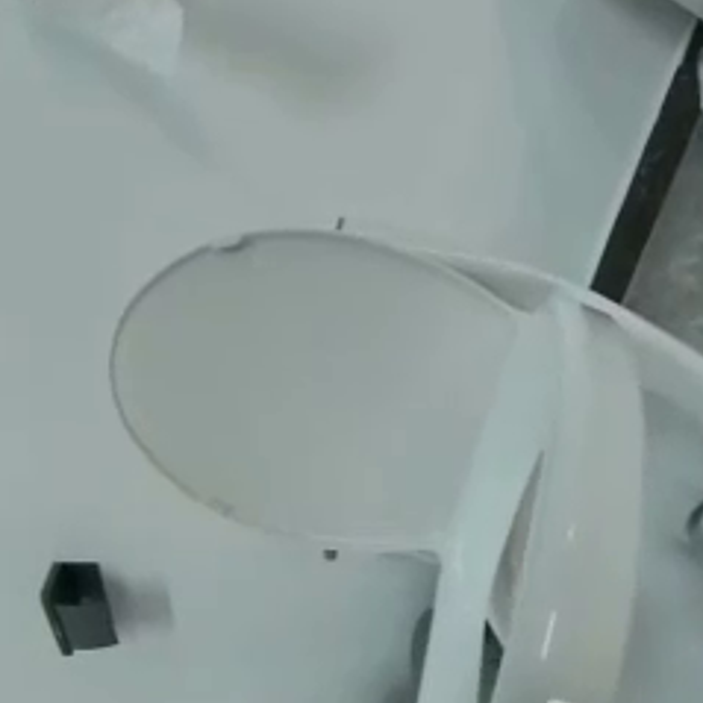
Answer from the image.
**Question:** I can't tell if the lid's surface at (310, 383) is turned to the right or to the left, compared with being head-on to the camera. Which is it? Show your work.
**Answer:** Normal (right, down, forward): [-0.12, 0.20, -0.97]
Result: to the left

